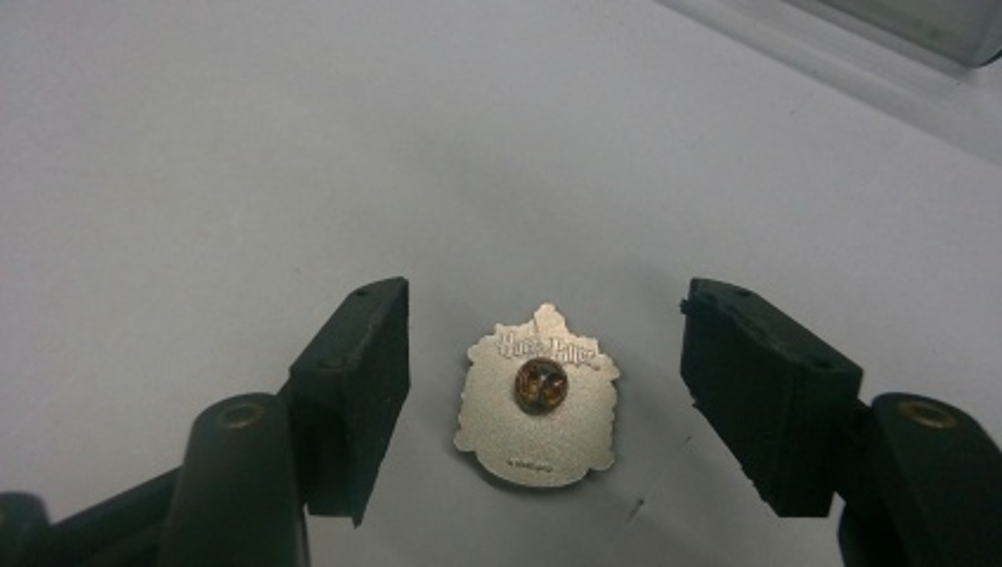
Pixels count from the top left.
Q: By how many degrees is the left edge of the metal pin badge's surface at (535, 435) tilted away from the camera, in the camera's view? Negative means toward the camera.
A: -4
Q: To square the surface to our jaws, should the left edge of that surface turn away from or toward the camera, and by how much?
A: 0°.
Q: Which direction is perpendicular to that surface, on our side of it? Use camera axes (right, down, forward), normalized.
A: (0.00, -0.38, -0.92)
